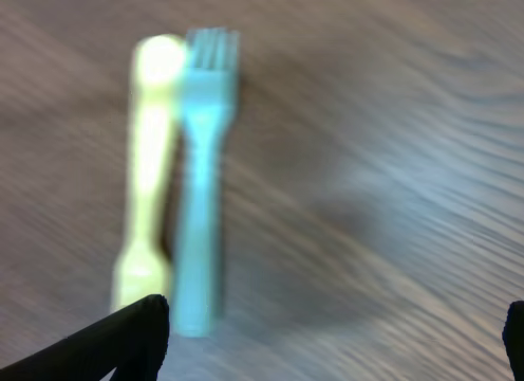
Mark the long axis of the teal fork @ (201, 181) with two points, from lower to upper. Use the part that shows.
(191, 337) and (214, 27)
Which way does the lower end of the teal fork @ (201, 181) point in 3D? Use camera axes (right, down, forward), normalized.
[-0.09, 0.99, 0.13]
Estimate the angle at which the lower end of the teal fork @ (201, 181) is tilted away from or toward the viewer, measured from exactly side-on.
8 deg away.
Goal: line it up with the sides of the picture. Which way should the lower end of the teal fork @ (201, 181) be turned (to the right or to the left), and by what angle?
Turn it 4 deg right.
